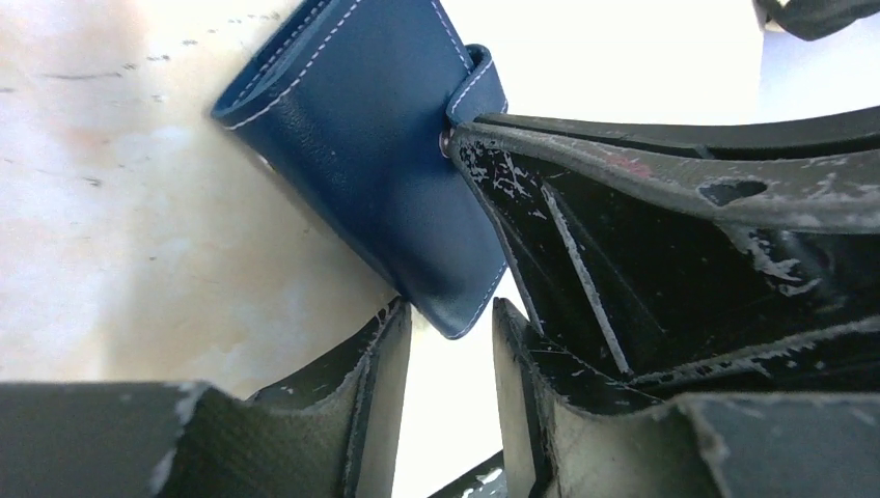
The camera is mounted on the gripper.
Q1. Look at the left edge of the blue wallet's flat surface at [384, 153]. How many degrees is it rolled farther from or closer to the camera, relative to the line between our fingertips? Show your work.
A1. Normal (right, down, forward): (0.74, 0.17, -0.65)
Line between the fingertips: (1.00, 0.00, -0.02)
Result: 49 degrees closer to the camera

